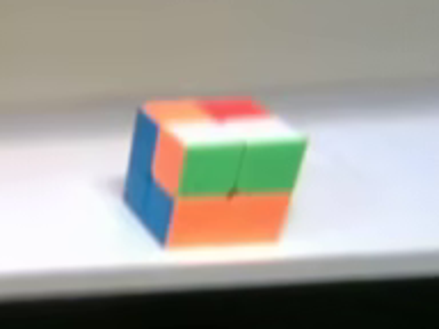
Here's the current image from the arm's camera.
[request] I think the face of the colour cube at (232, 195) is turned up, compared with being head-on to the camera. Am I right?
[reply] No.
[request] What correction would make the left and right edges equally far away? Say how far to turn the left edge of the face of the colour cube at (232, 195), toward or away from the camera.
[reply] Turn it away from the camera by 25 deg.
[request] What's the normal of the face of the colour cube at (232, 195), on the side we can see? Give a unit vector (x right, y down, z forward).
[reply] x=0.38, y=0.43, z=-0.82
